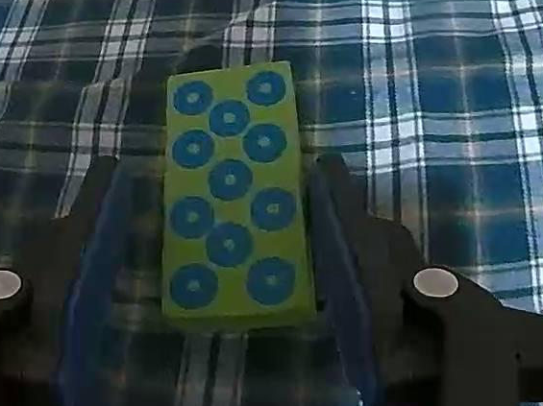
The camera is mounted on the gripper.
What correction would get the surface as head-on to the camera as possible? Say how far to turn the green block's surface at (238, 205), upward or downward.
turn it down by 18 deg
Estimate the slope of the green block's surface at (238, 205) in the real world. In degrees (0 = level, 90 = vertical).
4 deg
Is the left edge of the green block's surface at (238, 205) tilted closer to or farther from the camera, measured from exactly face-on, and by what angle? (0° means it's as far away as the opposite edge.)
farther by 9 deg
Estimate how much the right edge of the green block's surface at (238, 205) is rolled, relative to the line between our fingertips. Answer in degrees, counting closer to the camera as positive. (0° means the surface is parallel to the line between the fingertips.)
10
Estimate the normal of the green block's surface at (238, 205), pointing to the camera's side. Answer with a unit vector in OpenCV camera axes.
[-0.10, -0.31, -0.95]
